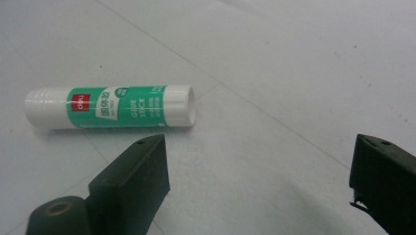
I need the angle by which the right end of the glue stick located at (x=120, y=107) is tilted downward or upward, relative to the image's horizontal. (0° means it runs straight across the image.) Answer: up by 2 deg
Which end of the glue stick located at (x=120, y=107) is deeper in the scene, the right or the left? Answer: left
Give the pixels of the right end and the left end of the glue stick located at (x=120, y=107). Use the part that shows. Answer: (x=193, y=105) and (x=24, y=110)
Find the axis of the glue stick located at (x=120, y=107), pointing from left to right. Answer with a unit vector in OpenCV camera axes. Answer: (0.99, -0.03, -0.13)
